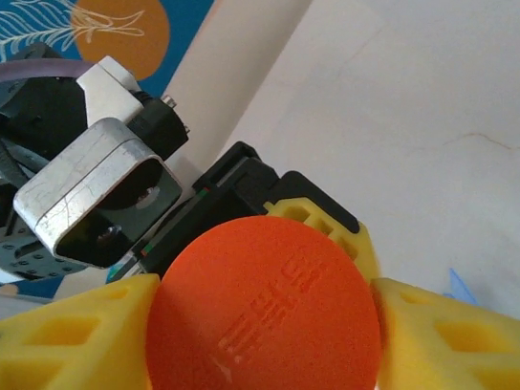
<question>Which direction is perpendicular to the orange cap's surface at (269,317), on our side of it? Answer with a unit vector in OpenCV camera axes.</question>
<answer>[-0.03, -0.39, -0.92]</answer>
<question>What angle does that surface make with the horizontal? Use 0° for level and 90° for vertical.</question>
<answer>48 deg</answer>
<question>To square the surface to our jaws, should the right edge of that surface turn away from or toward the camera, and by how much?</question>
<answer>Turn it away from the camera by 1 deg</answer>
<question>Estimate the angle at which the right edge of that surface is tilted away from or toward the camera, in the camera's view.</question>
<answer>Toward by 1 deg</answer>
